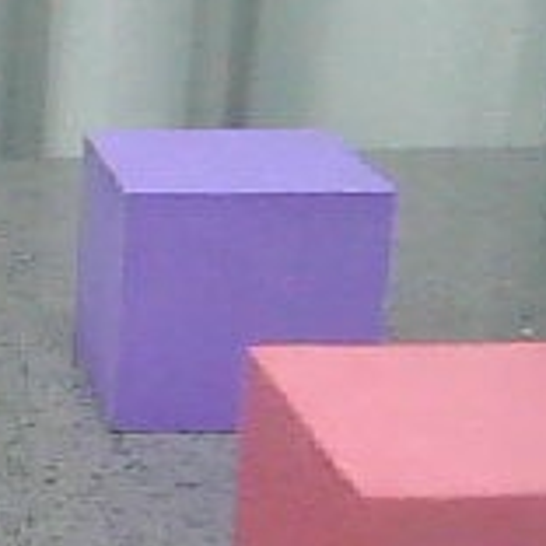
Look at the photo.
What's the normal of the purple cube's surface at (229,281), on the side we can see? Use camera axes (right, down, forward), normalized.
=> x=0.24, y=0.30, z=-0.92
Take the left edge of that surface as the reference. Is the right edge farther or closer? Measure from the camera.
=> farther
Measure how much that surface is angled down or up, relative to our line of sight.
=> down by 18 degrees
